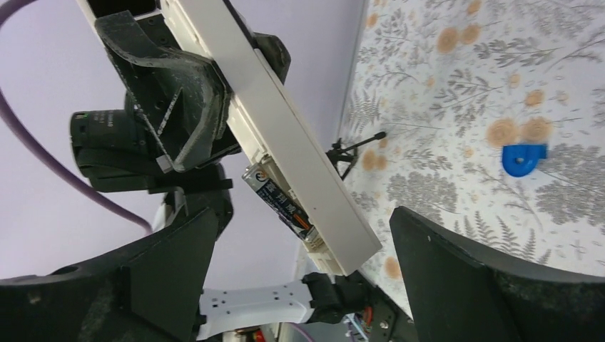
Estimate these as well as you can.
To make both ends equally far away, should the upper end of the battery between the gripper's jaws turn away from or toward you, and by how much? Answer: Turn it away from me by 6 degrees
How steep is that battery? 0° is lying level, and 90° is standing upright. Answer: 41 degrees
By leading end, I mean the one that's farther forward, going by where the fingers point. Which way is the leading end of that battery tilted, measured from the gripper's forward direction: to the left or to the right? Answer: Left
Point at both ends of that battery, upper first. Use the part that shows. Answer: [247, 167] and [318, 243]
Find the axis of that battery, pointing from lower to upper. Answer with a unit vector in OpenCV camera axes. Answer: (-0.67, -0.74, -0.06)
